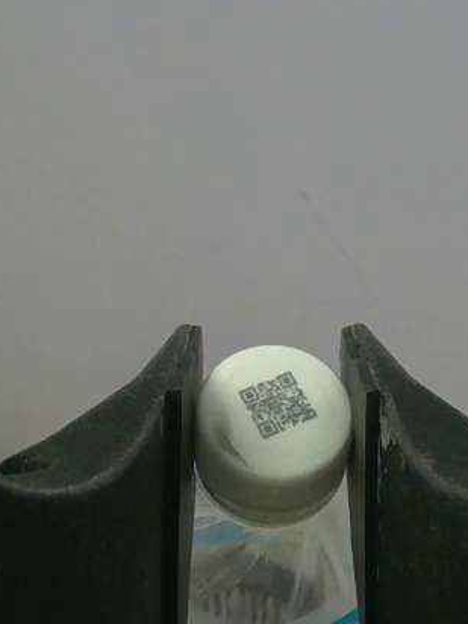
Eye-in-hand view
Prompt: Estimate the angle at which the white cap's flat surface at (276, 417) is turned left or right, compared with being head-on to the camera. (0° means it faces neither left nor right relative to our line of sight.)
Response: 0 degrees

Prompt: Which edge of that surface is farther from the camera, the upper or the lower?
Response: the upper edge

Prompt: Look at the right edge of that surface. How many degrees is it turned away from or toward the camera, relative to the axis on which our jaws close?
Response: 1 degree away from the camera

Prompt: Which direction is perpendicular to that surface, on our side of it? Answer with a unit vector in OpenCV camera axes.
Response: x=-0.05, y=-0.54, z=-0.84

